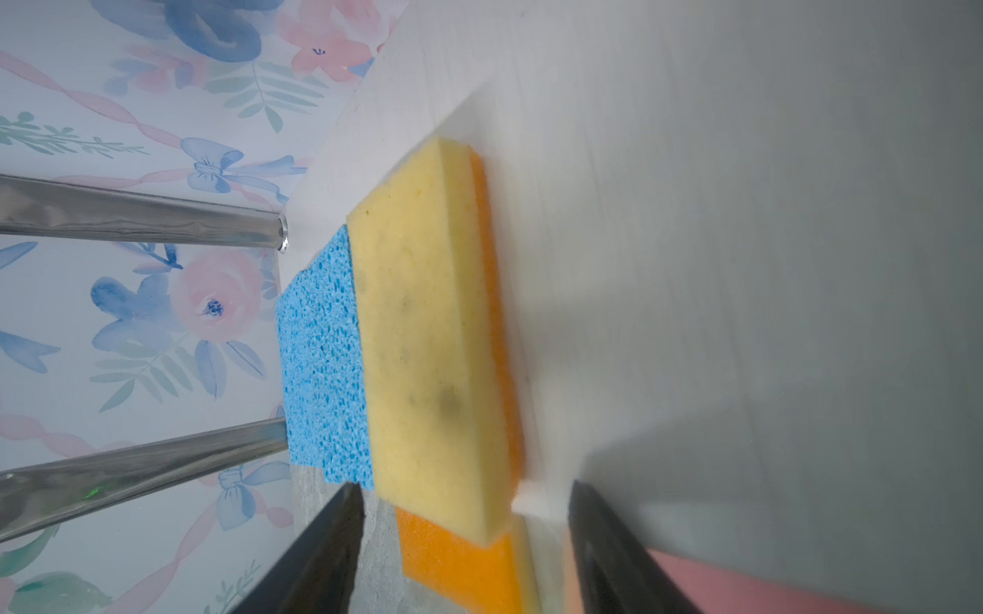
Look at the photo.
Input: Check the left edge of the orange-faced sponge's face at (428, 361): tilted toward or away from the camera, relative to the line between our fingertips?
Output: away
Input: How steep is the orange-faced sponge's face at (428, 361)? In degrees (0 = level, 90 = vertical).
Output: 1°
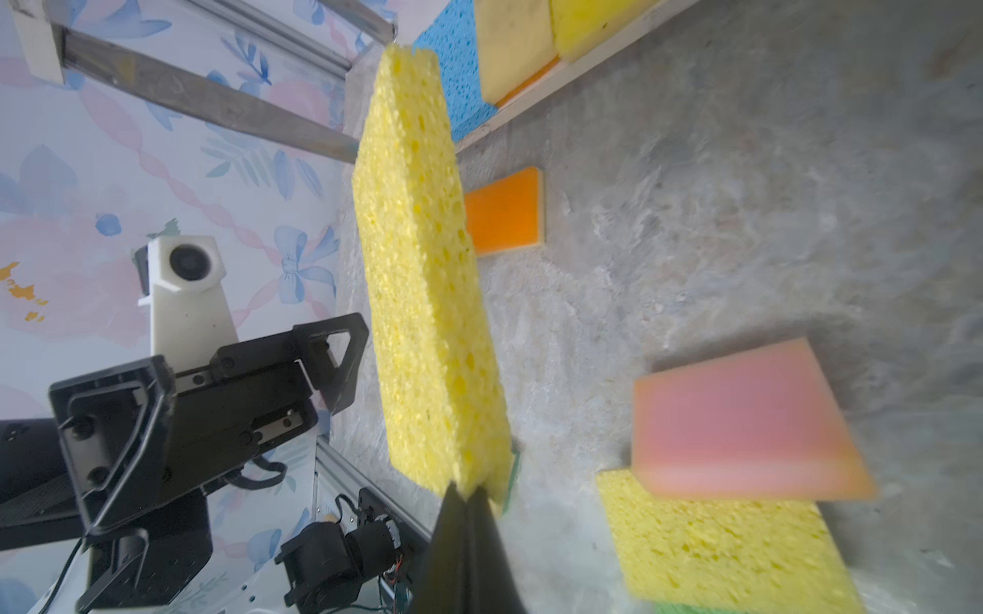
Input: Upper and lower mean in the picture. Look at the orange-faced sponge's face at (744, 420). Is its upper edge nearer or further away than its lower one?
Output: further away
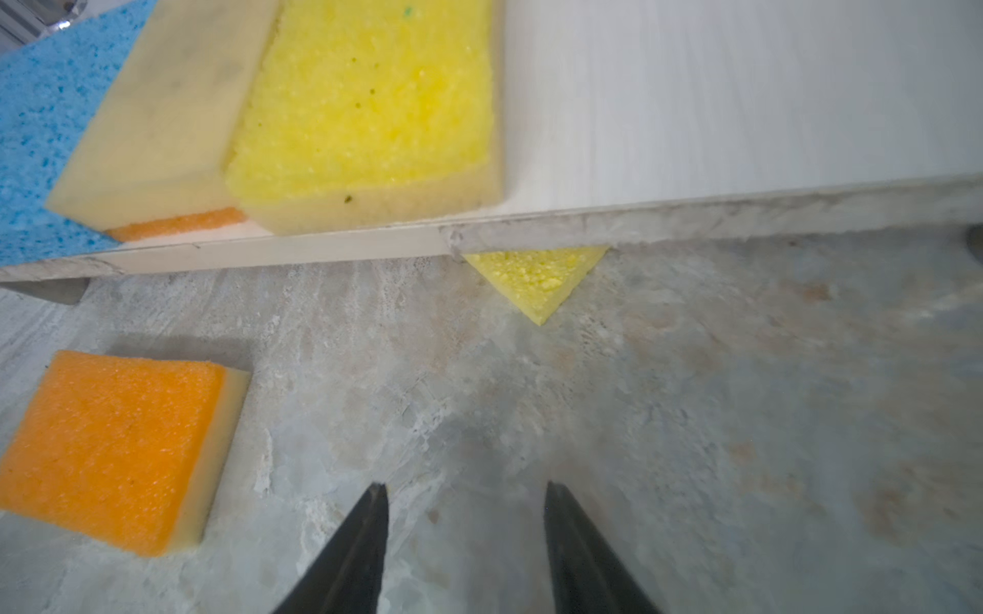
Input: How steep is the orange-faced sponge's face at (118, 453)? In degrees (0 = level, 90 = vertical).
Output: 2°
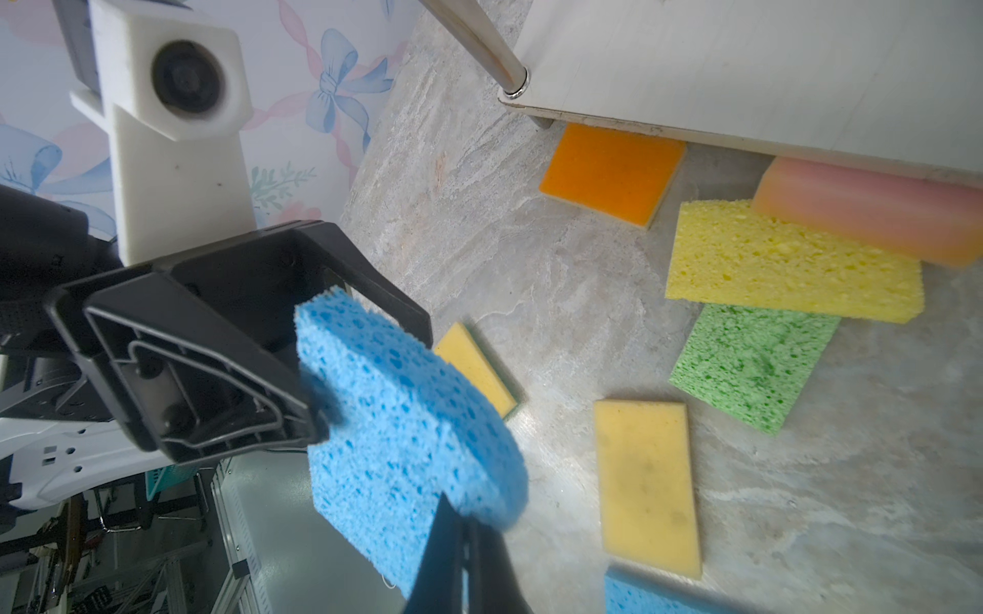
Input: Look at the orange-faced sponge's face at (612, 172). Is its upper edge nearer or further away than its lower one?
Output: further away
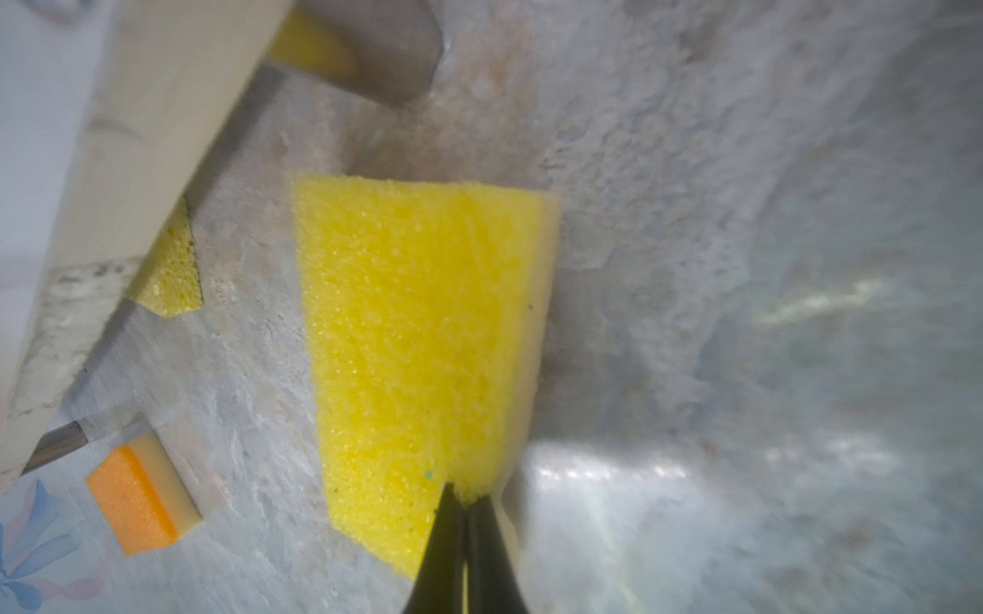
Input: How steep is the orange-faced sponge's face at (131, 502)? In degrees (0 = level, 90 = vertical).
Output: 1°
